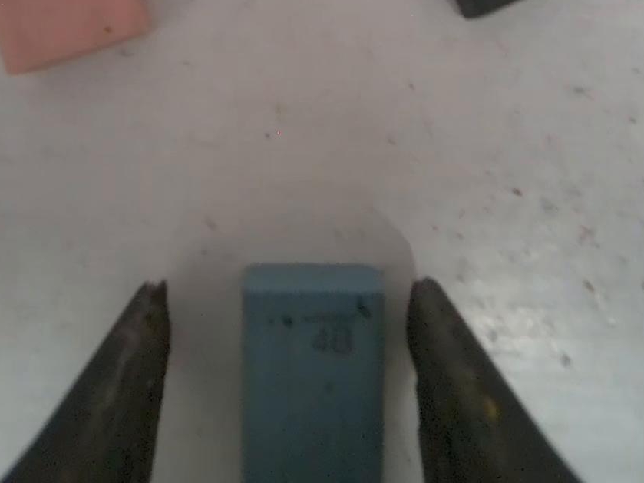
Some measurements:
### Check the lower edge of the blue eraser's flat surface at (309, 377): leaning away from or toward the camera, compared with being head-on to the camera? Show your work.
Normal (right, down, forward): [0.06, 0.32, -0.95]
Result: away

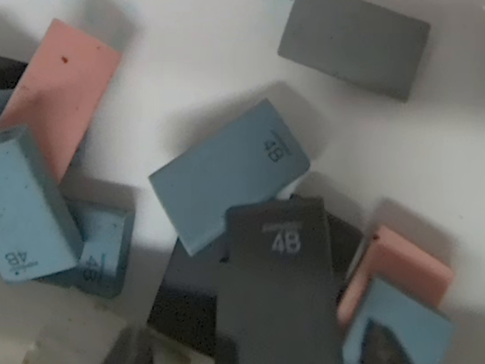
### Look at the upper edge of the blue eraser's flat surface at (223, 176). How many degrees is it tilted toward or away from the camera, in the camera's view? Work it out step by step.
Normal (right, down, forward): [-0.06, -0.11, -0.99]
Result: away by 7°

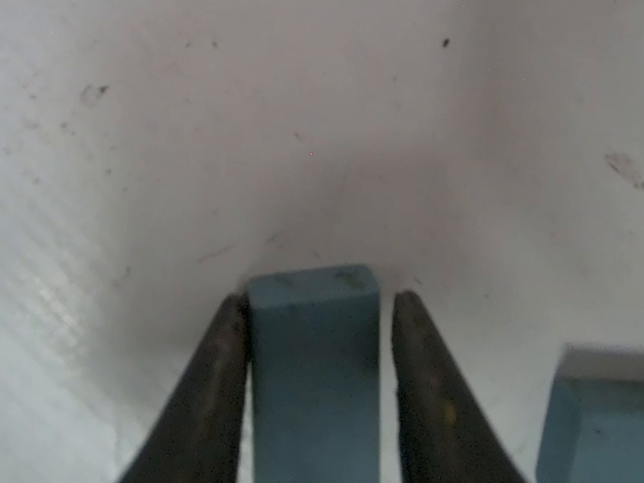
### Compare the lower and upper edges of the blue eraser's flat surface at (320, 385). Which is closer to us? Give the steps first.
Normal (right, down, forward): [0.18, 0.46, -0.87]
Result: upper

